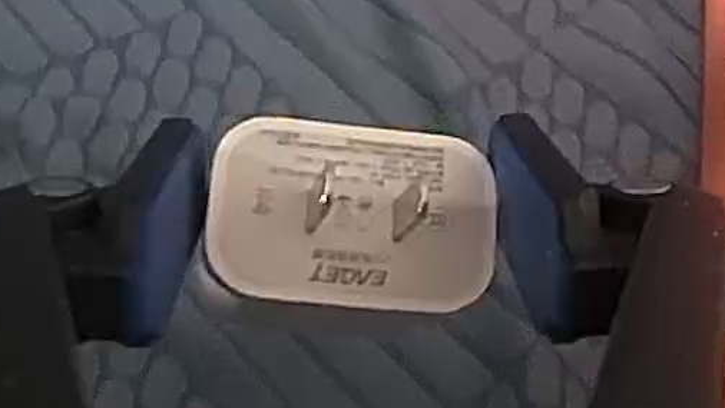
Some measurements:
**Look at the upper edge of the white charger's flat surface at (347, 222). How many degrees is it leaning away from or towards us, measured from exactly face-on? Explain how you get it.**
Normal (right, down, forward): [0.05, 0.11, -0.99]
Result: towards us by 7 degrees

